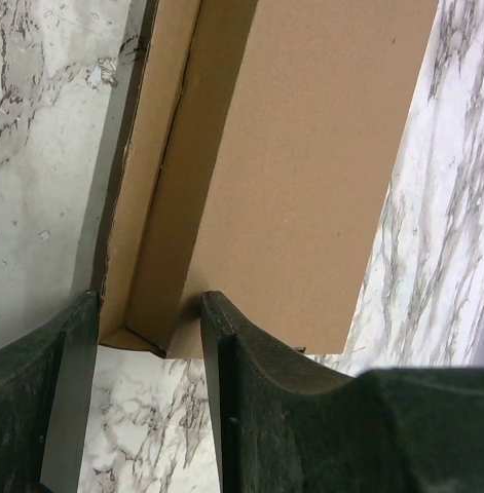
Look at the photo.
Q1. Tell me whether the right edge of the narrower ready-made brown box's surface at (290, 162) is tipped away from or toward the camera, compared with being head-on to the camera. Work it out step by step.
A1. Normal (right, down, forward): (0.71, 0.19, -0.67)
Result: away

